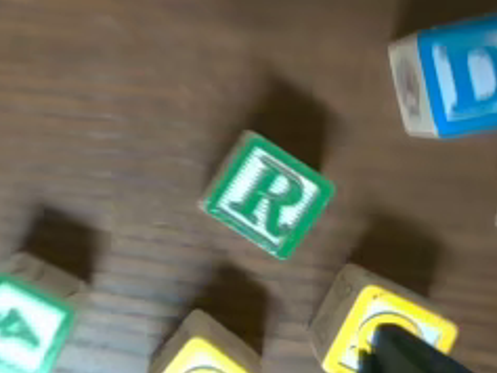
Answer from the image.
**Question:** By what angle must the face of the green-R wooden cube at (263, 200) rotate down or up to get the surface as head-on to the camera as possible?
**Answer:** Turn it 8° up.

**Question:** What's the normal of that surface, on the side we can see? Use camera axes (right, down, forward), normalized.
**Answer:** (0.05, 0.12, -0.99)

